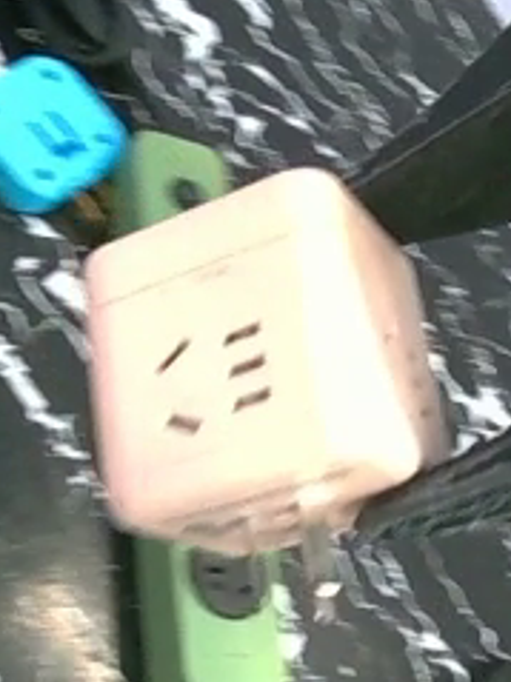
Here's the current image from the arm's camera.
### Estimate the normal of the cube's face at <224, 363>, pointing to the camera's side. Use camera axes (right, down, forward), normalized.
x=-0.41, y=-0.28, z=-0.87

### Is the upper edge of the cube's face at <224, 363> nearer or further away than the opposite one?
further away

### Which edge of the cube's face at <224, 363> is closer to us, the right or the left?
the right edge

